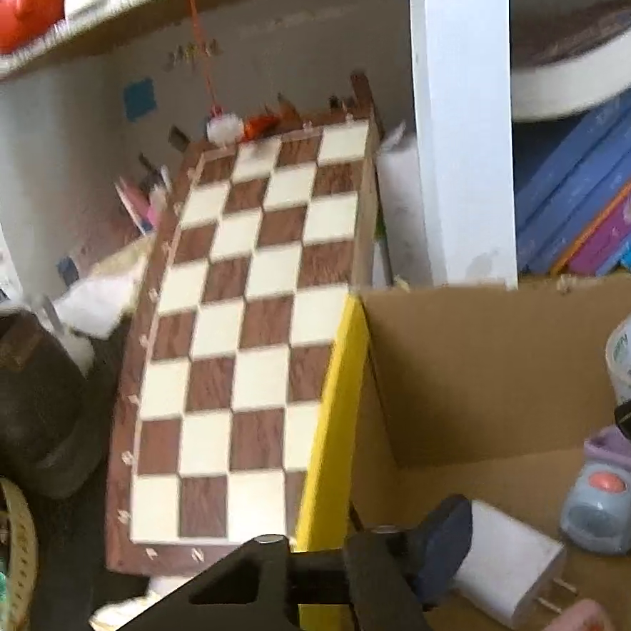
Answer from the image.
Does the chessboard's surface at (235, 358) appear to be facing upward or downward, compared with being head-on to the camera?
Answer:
Upward.
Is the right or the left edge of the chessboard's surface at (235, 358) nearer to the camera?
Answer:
The right edge.
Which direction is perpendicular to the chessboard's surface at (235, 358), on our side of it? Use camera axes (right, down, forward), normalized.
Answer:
[-0.33, -0.48, -0.81]
